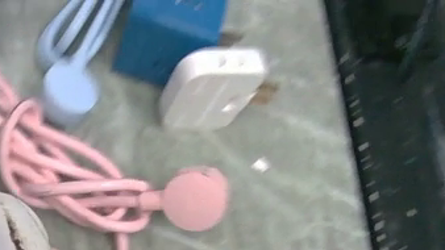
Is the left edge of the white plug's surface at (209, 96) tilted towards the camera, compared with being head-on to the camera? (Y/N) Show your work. Normal (right, down, forward): (0.12, 0.86, -0.50)
Result: Y
